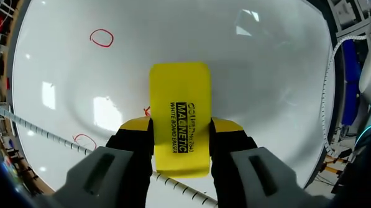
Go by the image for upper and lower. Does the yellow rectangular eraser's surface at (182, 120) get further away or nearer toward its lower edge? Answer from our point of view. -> further away
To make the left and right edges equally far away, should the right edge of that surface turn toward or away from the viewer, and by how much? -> turn it toward the viewer by 1 degree
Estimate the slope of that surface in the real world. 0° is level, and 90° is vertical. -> 4 degrees
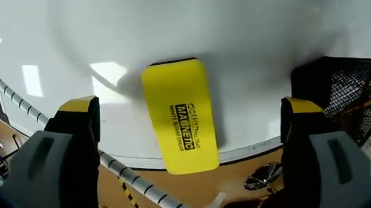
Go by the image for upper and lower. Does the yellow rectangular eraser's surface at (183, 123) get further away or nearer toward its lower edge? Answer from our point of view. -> further away
